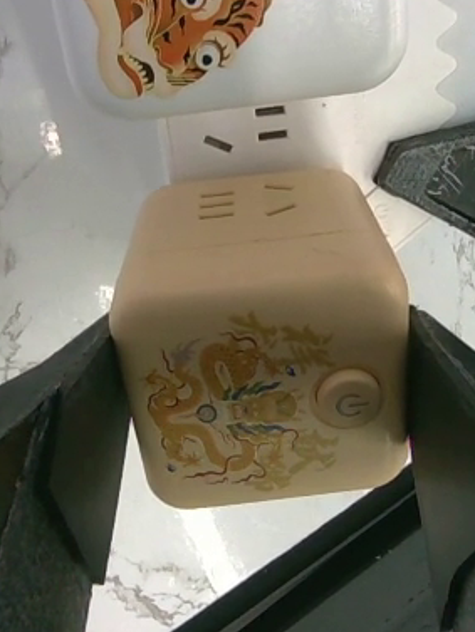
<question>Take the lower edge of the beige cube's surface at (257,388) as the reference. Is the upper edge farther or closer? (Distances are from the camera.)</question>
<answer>Closer.</answer>
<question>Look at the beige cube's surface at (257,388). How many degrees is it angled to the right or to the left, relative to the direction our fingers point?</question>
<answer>To the right by 4 deg.</answer>
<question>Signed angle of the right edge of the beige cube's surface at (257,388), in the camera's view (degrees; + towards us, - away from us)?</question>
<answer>-3</answer>
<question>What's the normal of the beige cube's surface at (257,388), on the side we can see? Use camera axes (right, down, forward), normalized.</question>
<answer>x=0.02, y=0.49, z=-0.87</answer>
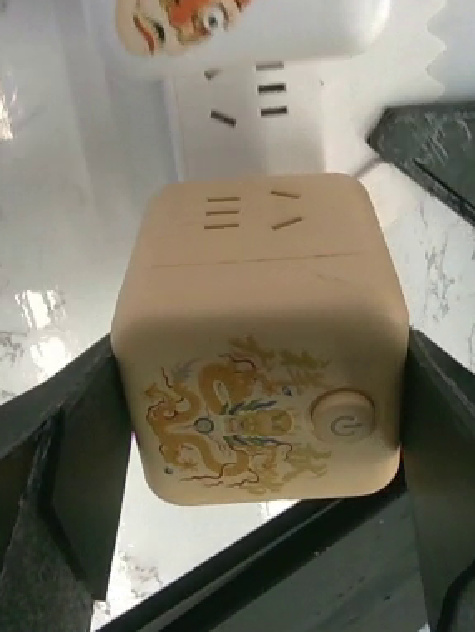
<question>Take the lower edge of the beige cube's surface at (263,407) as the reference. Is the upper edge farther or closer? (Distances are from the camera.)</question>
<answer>Closer.</answer>
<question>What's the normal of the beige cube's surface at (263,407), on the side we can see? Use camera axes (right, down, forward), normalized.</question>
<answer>x=-0.01, y=0.56, z=-0.83</answer>
